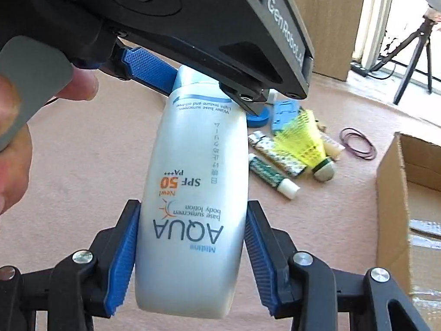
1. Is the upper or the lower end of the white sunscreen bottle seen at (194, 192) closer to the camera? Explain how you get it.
Ends: lower (180, 316); upper (207, 67)
Axis, upper to lower (right, down, forward): x=-0.05, y=0.90, z=-0.42
Result: Lower.
